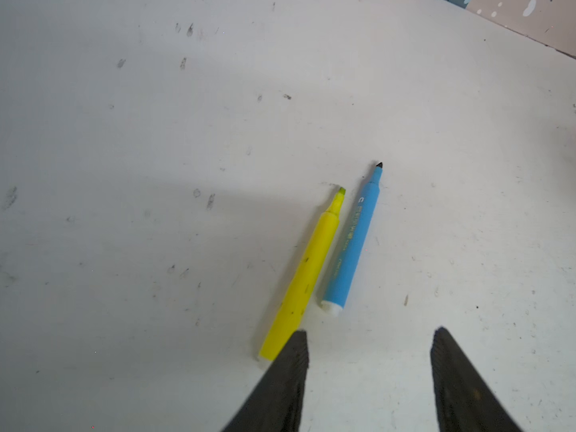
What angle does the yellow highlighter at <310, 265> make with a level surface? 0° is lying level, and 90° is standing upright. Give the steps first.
Ends: lower <270, 360>; upper <342, 187>
Axis, upper to lower (right, down, forward): [-0.43, 0.84, -0.34]
Up: [0.09, -0.33, -0.94]
Result: 0°
